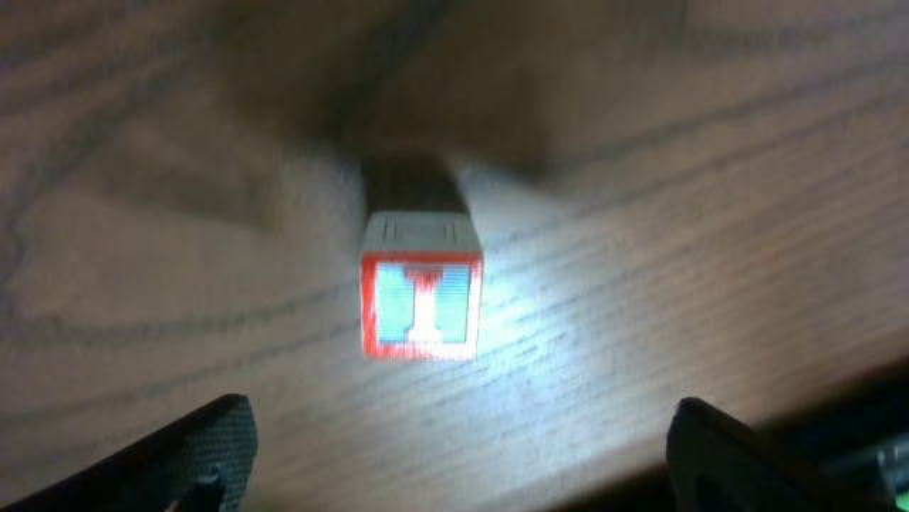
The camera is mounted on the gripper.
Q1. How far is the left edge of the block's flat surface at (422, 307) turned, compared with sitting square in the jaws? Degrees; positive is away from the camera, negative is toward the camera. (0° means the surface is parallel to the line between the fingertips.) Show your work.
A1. Normal (right, down, forward): x=0.07, y=0.34, z=-0.94
Line between the fingertips: x=1.00, y=0.01, z=-0.01
Result: -4

